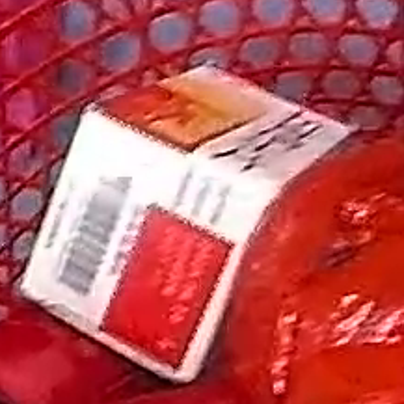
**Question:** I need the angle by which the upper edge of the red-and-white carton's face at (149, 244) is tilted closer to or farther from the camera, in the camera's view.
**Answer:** closer to the camera by 15°

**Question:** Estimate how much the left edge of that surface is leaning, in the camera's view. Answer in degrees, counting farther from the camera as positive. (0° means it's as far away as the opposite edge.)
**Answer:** 23

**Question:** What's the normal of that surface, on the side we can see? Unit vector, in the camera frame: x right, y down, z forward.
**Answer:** [-0.33, 0.21, -0.92]

